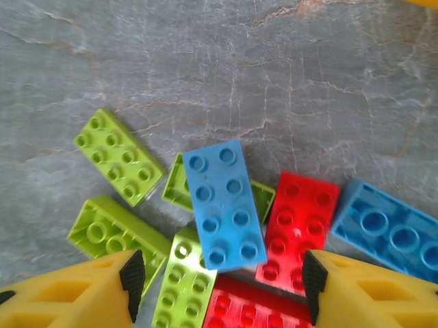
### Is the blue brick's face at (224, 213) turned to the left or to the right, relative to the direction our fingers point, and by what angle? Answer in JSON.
{"direction": "left", "degrees": 12}

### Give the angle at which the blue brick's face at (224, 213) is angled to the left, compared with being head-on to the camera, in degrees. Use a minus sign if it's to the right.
10

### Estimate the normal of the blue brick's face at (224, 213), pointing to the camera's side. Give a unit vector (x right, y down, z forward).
(-0.19, -0.07, -0.98)

